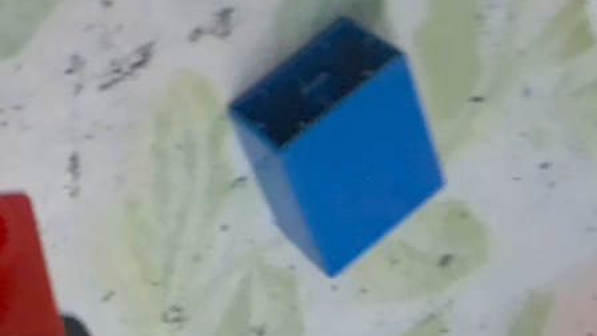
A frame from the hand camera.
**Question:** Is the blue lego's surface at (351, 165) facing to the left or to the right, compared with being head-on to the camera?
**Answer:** to the right

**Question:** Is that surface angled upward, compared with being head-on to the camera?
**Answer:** no

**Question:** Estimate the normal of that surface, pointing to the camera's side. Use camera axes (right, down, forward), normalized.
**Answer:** x=0.62, y=0.51, z=-0.60

